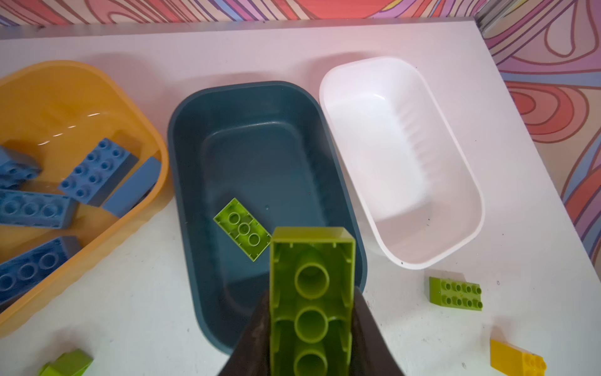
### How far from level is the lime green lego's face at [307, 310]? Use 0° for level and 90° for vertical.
17°

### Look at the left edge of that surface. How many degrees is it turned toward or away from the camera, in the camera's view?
3° toward

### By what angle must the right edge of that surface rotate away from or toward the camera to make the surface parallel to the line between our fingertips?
turn it 1° toward the camera

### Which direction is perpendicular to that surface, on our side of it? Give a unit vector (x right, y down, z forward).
[0.02, 0.00, -1.00]

